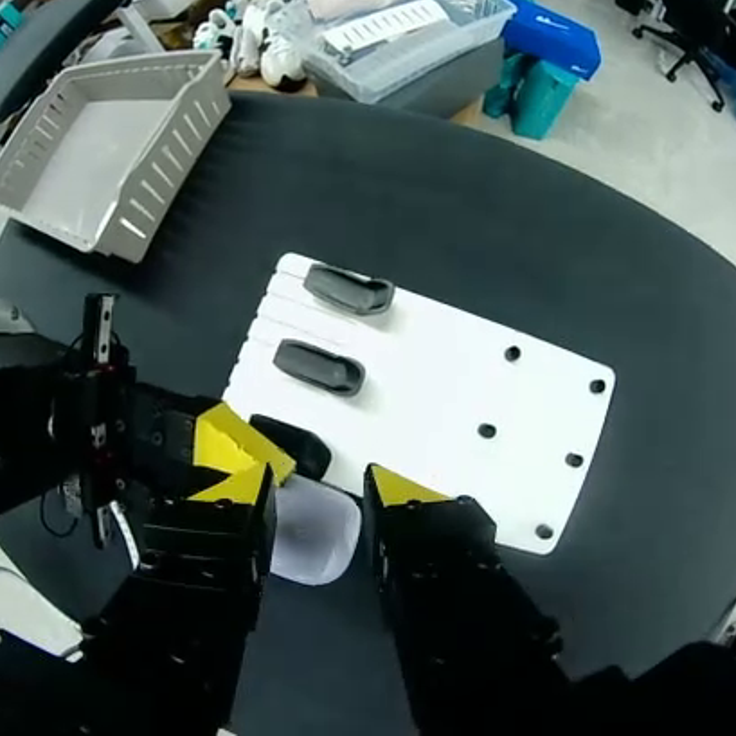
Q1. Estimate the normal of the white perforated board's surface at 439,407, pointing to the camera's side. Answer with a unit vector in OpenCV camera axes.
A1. x=-0.07, y=-0.09, z=-0.99

